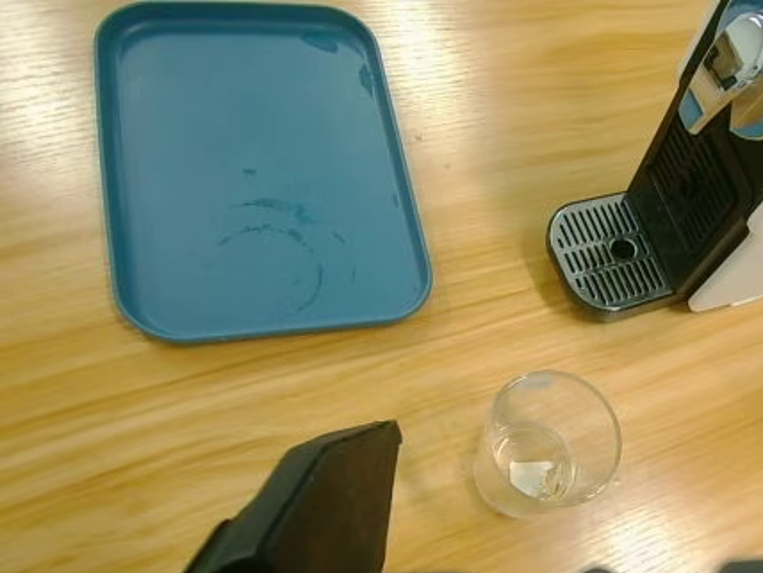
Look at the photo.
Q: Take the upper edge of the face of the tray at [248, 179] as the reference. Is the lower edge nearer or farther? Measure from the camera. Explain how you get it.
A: Normal (right, down, forward): [-0.01, -0.49, -0.87]
Result: Nearer
